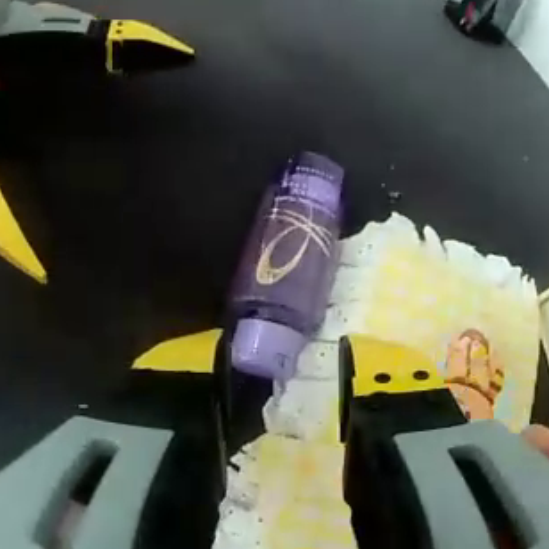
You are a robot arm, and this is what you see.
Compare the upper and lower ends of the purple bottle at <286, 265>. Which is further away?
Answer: upper
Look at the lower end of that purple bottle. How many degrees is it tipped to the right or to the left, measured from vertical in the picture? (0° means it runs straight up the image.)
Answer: 15 deg left
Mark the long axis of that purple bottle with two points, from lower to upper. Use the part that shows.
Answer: <256, 375> and <315, 153>
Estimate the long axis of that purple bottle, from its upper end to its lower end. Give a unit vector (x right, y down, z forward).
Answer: (-0.25, 0.89, -0.38)
